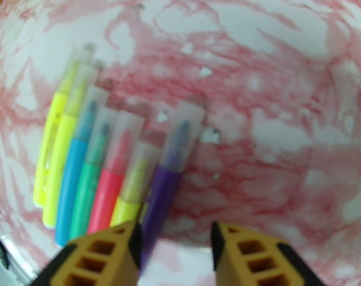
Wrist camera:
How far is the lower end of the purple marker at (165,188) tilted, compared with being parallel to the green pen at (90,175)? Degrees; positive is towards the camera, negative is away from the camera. 2
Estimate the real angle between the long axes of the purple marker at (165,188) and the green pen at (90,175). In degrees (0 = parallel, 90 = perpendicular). 3 degrees
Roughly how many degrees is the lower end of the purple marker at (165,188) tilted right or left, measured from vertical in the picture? left by 18 degrees
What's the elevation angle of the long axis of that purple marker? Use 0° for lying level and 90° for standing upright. 5 degrees
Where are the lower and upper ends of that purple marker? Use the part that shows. (138,270) and (192,103)
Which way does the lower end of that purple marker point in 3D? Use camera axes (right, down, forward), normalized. x=-0.30, y=0.95, z=-0.02
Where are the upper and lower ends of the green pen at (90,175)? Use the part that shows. (110,108) and (77,241)
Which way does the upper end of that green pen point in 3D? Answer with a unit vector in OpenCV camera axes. x=0.33, y=-0.94, z=-0.02
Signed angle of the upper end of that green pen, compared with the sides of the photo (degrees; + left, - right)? -14
